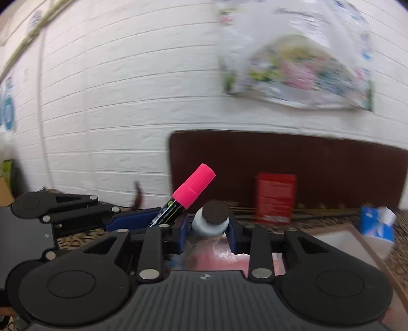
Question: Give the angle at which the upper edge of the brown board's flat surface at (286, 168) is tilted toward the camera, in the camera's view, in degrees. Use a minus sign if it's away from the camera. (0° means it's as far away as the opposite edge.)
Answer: 17

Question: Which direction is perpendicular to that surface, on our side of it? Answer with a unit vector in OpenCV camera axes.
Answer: x=-0.20, y=0.28, z=-0.94

